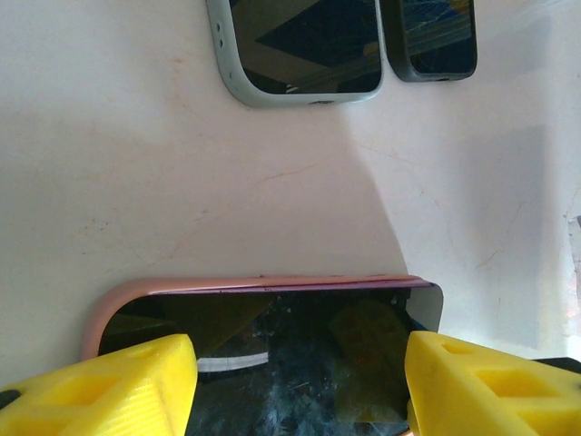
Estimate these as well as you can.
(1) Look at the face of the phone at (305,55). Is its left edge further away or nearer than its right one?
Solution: nearer
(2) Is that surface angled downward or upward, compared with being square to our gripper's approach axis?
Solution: up
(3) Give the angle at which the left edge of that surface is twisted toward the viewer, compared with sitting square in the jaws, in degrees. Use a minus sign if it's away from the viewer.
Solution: 39
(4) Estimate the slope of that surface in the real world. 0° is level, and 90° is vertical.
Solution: 1 degree
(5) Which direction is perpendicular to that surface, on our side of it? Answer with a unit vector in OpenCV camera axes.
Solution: [0.61, 0.02, -0.79]
